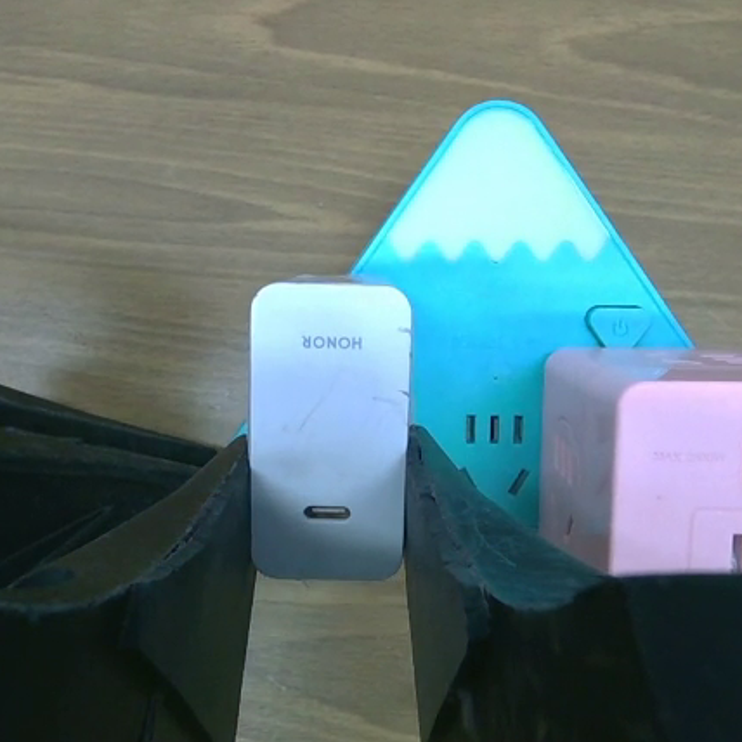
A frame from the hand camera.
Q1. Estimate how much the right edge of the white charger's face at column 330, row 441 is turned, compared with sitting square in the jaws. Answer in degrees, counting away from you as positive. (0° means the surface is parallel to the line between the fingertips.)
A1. 0

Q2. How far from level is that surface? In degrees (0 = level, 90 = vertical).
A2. 10°.

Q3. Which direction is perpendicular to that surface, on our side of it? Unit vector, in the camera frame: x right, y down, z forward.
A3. x=0.02, y=0.05, z=-1.00

